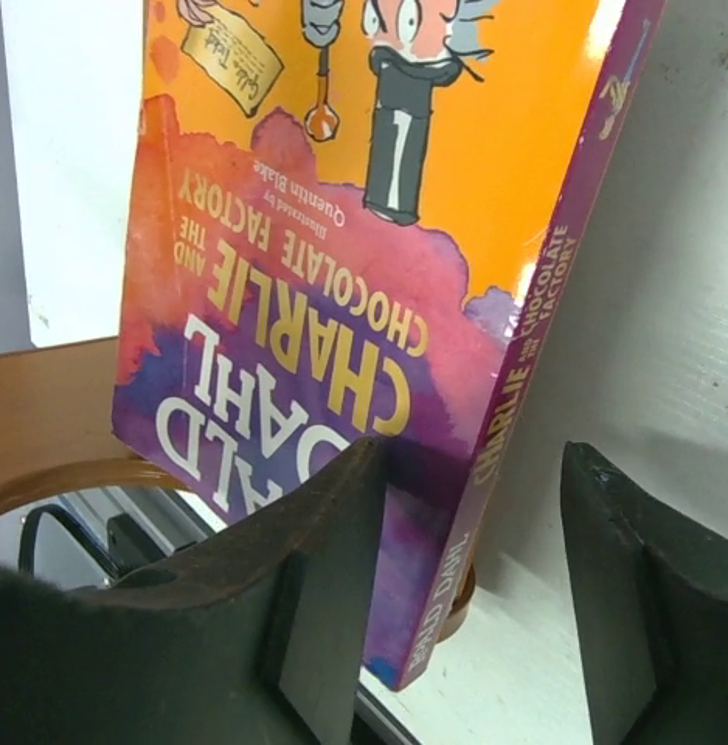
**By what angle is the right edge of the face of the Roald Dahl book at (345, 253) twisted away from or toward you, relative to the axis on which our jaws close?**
34° toward

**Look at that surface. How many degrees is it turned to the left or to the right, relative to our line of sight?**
45° left

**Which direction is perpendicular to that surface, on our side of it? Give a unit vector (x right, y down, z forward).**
[-0.69, 0.17, -0.70]

